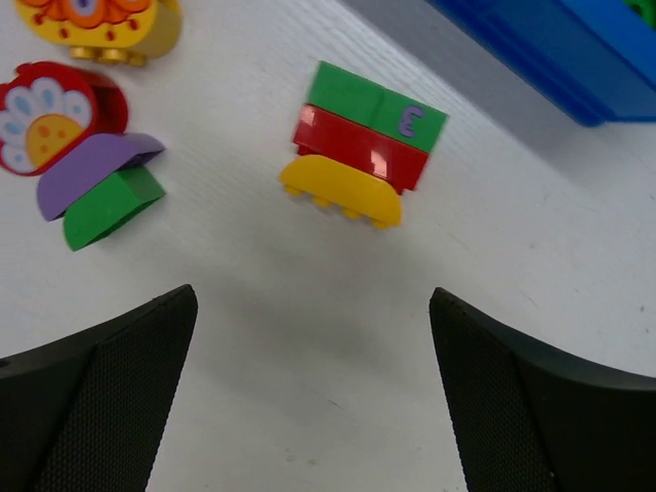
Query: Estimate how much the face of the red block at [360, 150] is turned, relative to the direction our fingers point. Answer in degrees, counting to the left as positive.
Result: 2
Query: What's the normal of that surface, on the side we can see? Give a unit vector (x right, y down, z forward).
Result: [-0.04, 0.29, -0.96]
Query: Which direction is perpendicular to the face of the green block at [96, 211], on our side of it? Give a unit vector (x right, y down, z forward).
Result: [-0.02, 0.29, -0.96]
